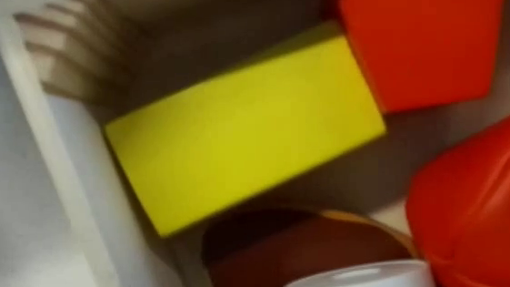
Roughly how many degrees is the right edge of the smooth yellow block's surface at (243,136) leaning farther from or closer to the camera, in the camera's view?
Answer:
closer to the camera by 3°
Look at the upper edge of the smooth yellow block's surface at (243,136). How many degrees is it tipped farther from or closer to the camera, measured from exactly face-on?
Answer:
0°
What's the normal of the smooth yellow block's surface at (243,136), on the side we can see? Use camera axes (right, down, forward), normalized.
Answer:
[-0.04, 0.00, -1.00]
